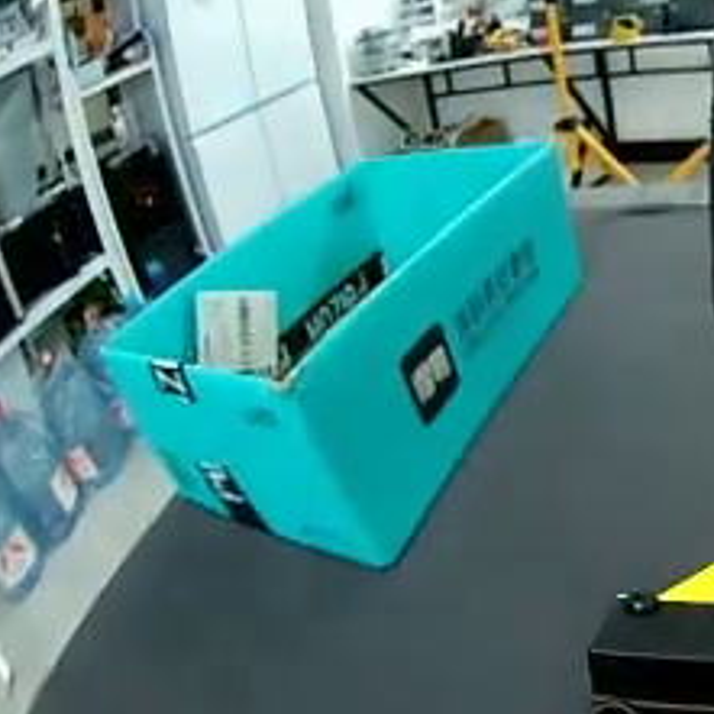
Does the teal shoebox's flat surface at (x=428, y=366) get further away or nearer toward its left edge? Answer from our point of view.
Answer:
Nearer.
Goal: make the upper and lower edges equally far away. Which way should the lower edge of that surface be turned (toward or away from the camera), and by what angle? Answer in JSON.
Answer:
{"turn": "toward", "degrees": 4}
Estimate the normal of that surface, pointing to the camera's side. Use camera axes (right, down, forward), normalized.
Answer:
x=0.71, y=0.04, z=-0.70
